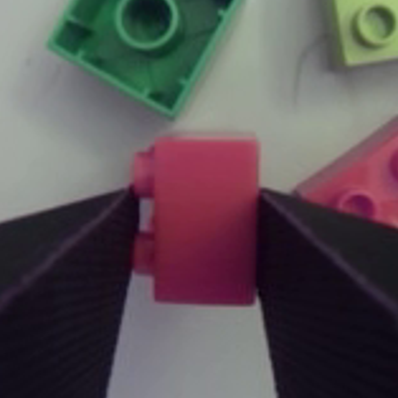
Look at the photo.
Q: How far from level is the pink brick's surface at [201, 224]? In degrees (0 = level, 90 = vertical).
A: 4°
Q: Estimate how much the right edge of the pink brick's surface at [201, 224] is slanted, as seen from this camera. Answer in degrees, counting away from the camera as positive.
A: 0
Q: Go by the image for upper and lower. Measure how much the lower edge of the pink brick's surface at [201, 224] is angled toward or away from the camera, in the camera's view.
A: 10° away
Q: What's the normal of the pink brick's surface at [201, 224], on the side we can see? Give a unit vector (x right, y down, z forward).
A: x=0.00, y=0.14, z=-0.99
